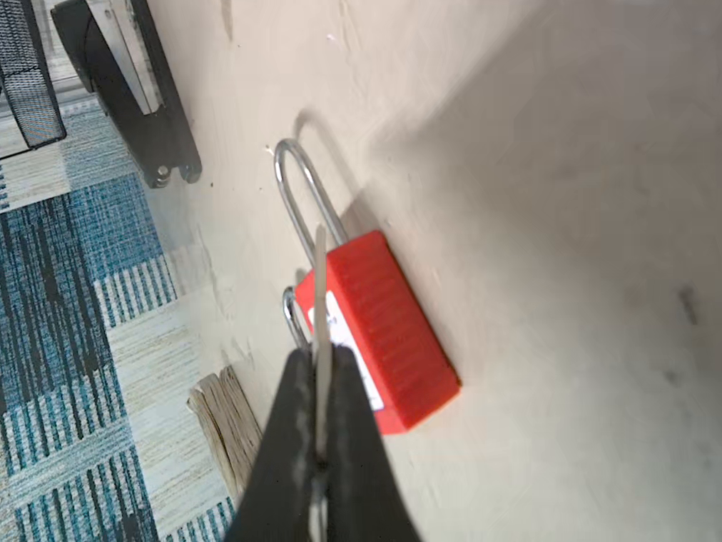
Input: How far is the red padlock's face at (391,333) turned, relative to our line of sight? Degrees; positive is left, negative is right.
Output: -19
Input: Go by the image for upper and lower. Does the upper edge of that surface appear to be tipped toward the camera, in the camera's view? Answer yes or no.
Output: No.
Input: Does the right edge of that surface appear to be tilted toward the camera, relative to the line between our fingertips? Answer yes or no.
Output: No.
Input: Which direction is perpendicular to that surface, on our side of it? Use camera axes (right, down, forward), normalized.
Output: x=0.27, y=-0.26, z=-0.93
